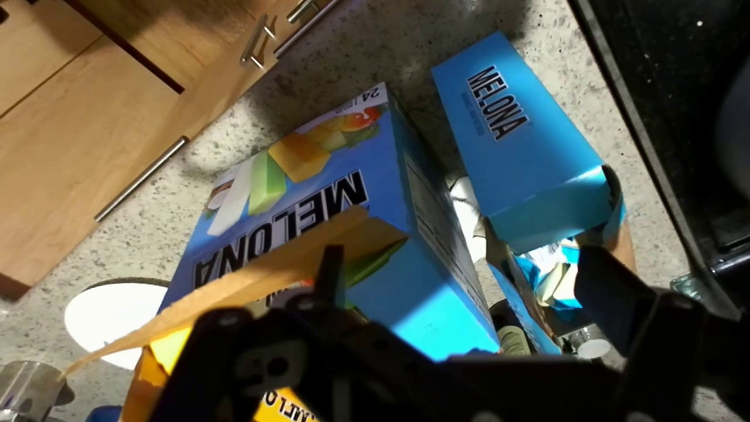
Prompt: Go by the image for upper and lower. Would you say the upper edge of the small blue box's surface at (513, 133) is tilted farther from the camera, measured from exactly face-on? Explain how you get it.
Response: Normal (right, down, forward): x=-0.53, y=-0.64, z=-0.56
Result: Yes

